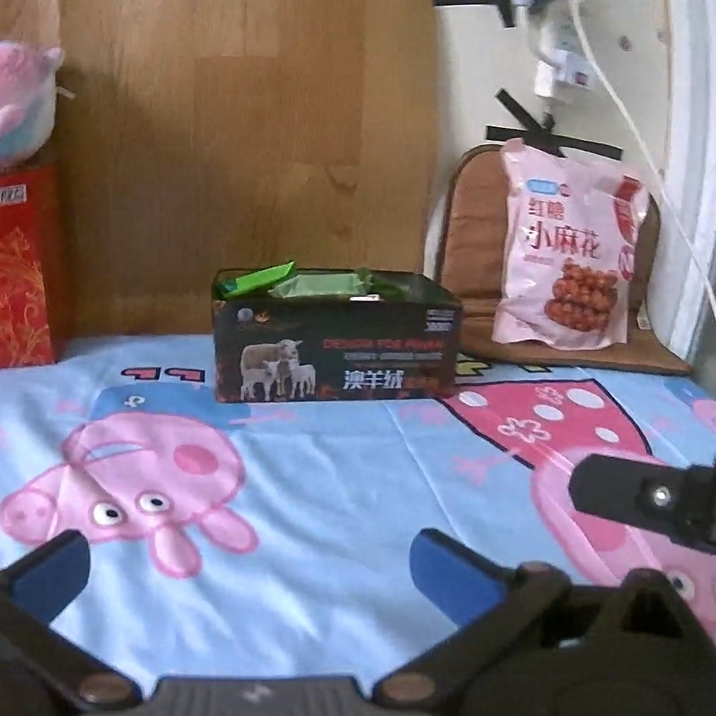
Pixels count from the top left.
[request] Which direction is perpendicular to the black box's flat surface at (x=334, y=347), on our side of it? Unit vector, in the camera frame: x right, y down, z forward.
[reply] x=0.22, y=0.36, z=-0.91
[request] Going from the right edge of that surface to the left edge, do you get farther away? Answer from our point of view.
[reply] no
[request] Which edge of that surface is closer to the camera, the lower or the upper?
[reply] upper
